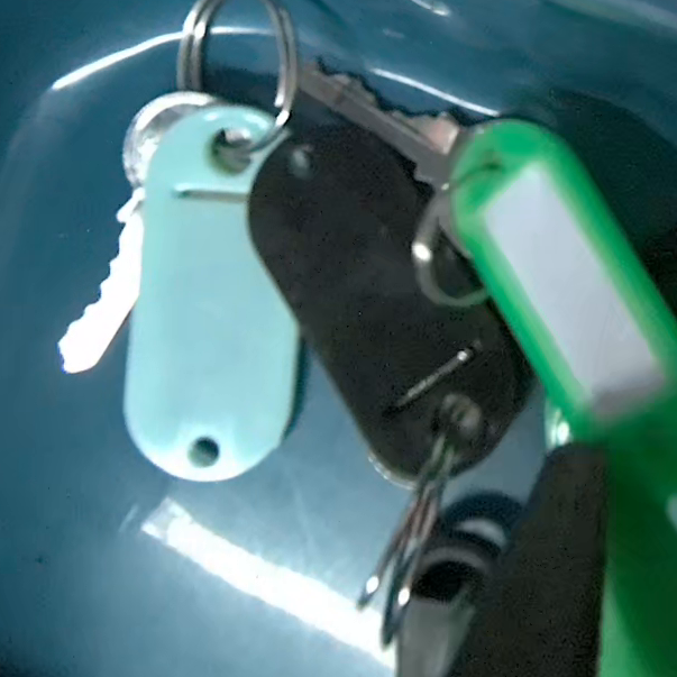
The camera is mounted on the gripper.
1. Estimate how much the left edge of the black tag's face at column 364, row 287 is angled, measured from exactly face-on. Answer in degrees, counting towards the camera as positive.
-24
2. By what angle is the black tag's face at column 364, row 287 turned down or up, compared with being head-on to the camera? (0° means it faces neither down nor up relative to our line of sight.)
Down by 9 deg.
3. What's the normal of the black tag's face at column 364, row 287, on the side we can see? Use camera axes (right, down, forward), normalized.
[-0.42, 0.19, -0.89]
